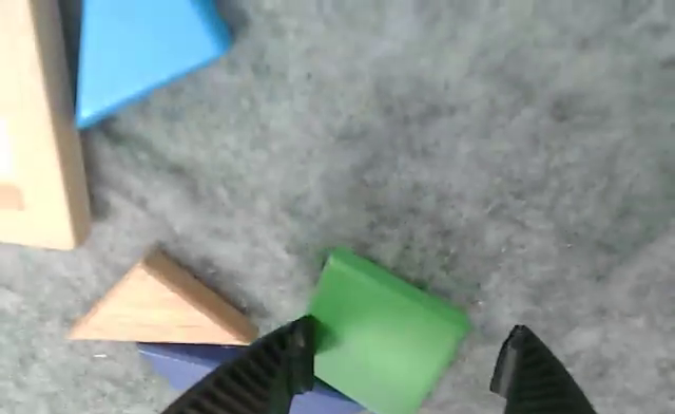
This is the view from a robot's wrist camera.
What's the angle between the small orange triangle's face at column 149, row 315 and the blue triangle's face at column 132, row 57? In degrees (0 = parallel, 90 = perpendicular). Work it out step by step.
Normal (right, down, forward): (-0.04, 0.45, -0.89)
Other normal: (-0.05, 0.46, -0.89)
Result: 1°.
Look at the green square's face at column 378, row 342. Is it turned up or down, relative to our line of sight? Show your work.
Normal (right, down, forward): (-0.31, 0.28, -0.91)
Result: Down.
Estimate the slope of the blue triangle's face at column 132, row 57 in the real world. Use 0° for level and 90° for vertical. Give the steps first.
Normal (right, down, forward): (-0.05, 0.46, -0.89)
Up: (-0.05, 0.45, -0.89)
Result: 1°.
